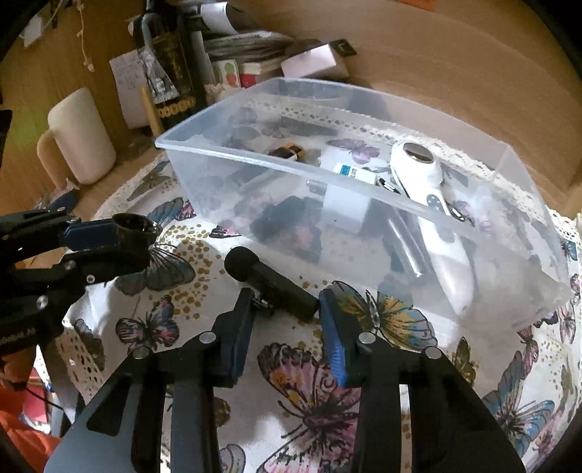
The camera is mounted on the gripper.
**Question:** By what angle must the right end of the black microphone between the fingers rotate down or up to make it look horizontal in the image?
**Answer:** turn it 34 deg up

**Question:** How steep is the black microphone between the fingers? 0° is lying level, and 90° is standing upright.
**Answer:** 3 deg

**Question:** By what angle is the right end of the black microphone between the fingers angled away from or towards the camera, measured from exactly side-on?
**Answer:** 18 deg towards the camera

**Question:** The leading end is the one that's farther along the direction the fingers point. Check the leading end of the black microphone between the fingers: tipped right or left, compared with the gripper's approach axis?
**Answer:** left

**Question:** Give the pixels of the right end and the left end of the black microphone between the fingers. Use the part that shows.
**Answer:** (x=315, y=314) and (x=227, y=254)

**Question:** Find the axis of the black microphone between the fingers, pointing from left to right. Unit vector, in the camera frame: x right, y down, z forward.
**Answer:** x=0.82, y=0.47, z=-0.33

